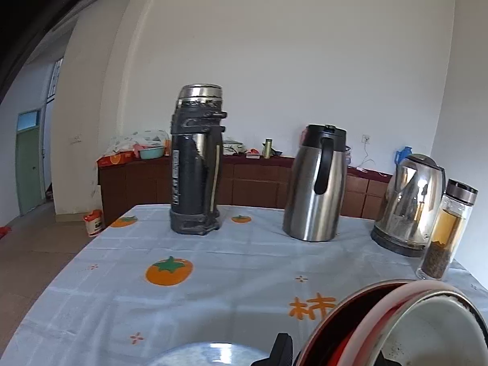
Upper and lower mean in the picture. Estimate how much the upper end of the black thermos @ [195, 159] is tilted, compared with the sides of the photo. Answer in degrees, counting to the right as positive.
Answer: 3
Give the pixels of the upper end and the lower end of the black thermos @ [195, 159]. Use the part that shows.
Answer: [203, 84] and [195, 236]
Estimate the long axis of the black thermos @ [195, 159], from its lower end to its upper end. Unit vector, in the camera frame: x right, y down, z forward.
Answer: x=0.04, y=-0.98, z=-0.19
